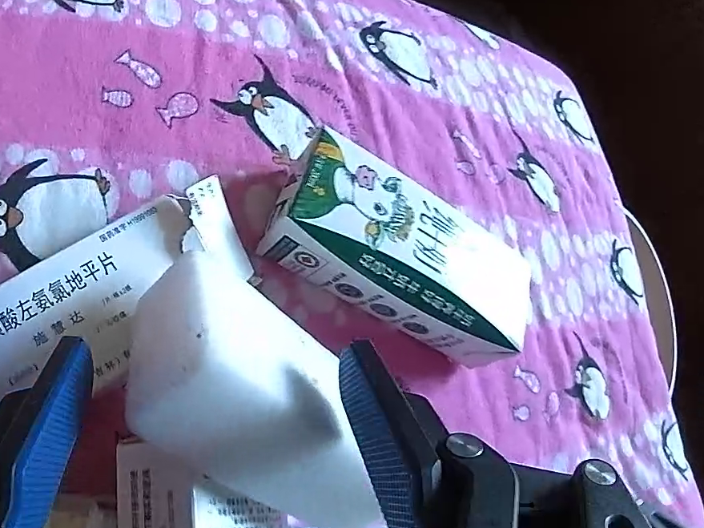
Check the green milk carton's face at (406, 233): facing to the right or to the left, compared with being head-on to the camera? right
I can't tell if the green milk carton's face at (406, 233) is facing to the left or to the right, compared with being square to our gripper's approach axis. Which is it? right
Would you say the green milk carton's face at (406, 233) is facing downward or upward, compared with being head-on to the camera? up
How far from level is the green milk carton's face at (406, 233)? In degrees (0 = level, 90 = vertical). 2°
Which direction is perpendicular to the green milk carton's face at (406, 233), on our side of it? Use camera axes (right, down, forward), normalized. [0.51, -0.34, -0.79]
